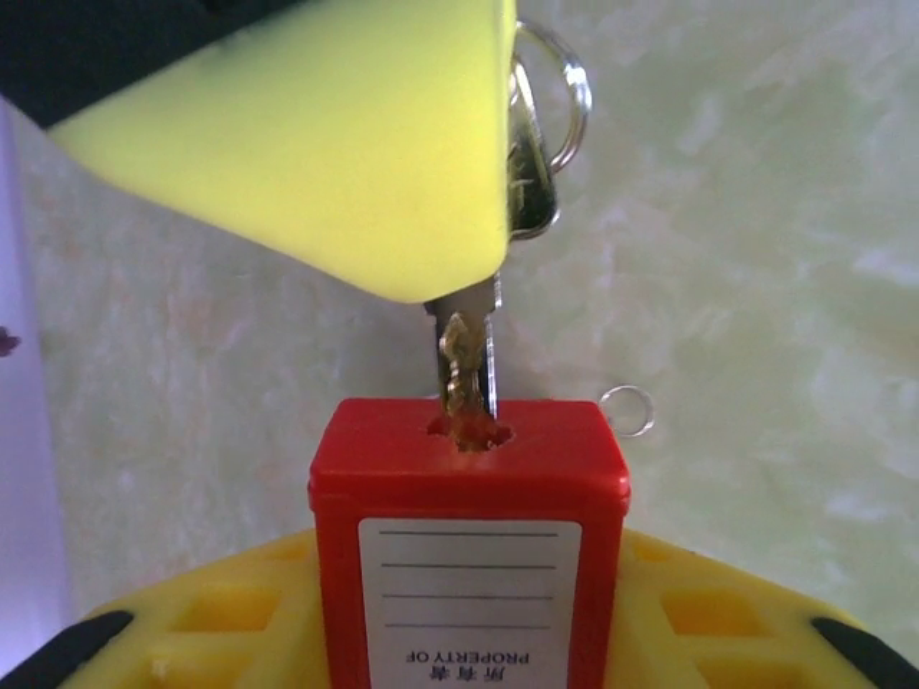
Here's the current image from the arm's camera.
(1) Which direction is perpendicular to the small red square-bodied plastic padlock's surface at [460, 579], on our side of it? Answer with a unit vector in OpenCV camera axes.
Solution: x=-0.03, y=0.30, z=-0.95
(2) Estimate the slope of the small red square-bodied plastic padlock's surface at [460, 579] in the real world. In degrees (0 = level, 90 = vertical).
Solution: 35 deg
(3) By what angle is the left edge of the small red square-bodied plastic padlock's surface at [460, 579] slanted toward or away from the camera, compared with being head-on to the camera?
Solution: away from the camera by 2 deg
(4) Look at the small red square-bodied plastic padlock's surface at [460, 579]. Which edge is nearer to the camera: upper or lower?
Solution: the upper edge
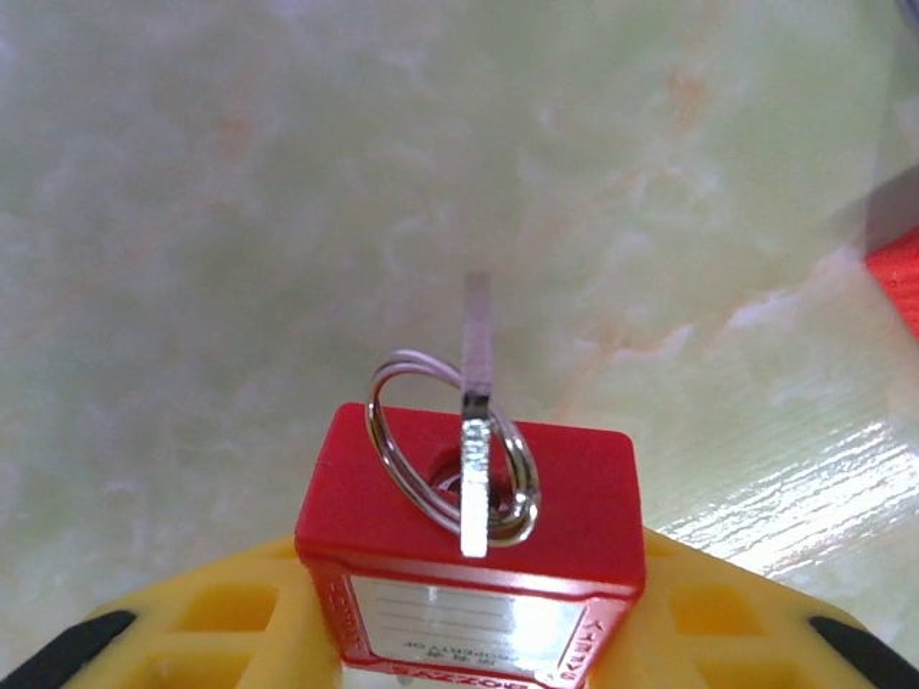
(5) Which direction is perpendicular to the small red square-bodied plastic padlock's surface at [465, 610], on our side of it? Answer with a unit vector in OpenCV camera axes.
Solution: x=-0.14, y=0.66, z=-0.74
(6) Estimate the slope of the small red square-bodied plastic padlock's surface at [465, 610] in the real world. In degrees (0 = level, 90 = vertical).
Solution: 37 deg
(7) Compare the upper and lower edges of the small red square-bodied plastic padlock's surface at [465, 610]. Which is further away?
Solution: the lower edge
